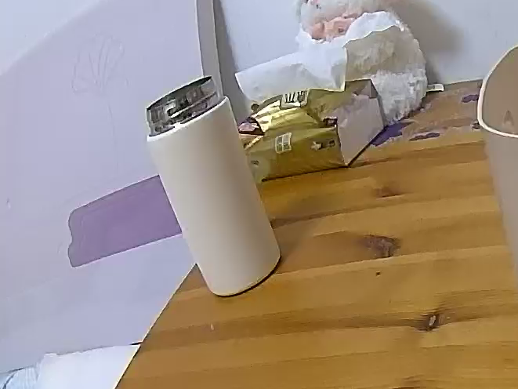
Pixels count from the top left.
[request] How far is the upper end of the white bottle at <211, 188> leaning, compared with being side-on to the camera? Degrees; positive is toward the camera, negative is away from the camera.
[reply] 19
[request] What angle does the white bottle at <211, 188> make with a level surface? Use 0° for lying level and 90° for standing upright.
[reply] 86°
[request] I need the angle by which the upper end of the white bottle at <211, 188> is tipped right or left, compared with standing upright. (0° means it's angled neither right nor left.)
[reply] 3° right
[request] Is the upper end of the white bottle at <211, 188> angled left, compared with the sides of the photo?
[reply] yes
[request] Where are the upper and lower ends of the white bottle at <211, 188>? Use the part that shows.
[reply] <183, 86> and <247, 289>
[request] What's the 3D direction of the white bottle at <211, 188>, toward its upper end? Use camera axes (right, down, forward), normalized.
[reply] x=-0.31, y=-0.88, z=-0.36
